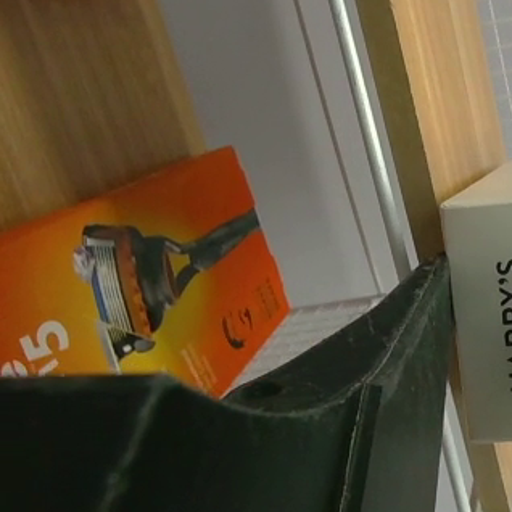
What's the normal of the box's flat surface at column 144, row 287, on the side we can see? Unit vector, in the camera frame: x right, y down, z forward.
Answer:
x=0.86, y=-0.18, z=-0.48
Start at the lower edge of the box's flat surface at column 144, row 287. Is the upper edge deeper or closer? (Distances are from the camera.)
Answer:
Deeper.
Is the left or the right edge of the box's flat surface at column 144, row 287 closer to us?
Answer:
Left.
